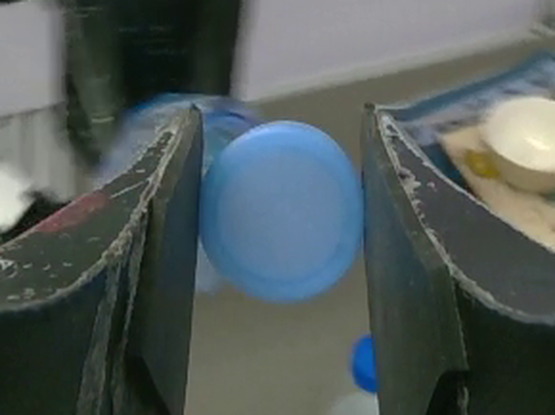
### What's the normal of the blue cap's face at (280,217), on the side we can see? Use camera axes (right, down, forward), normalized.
x=0.06, y=0.20, z=-0.98

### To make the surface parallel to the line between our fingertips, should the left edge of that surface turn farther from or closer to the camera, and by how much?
Turn it 5 deg farther from the camera

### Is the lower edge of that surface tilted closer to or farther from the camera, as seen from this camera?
Farther from the camera

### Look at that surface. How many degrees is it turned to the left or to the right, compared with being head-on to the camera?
4 deg to the right

